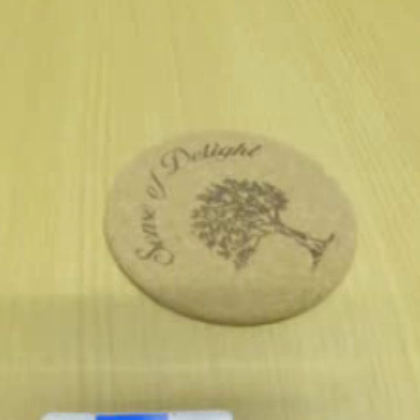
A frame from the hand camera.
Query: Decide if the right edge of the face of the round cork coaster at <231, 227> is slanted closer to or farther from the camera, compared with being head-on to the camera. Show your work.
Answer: Normal (right, down, forward): (0.09, -0.65, -0.76)
Result: Farther
